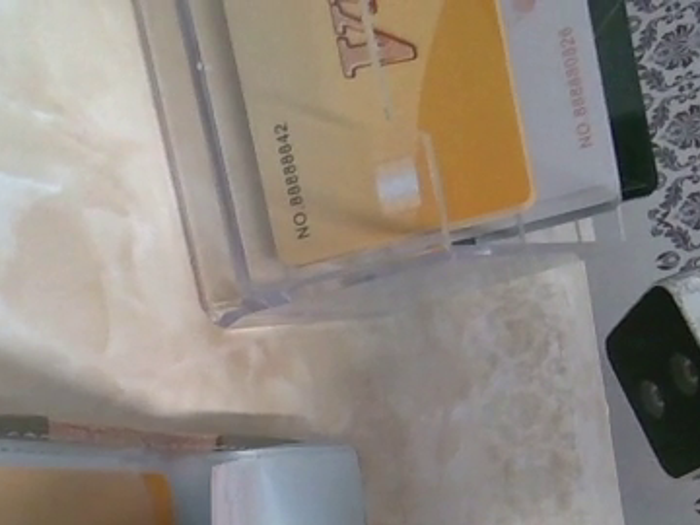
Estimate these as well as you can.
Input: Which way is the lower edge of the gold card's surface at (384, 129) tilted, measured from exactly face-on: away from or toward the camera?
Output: Toward
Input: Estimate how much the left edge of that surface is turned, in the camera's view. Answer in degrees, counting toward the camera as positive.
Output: -3
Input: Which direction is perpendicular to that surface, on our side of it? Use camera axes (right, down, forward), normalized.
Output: [-0.08, -0.11, -0.99]
